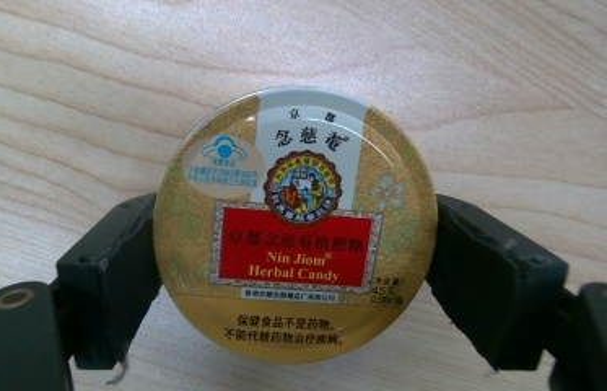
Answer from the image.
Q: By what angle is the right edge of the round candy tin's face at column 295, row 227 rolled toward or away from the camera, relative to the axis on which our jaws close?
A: Away from the camera by 2 deg.
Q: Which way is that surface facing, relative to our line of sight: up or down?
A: Down.
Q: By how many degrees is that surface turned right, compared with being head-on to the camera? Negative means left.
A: 8
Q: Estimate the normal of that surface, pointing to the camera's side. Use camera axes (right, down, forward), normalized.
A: (0.16, 0.21, -0.96)
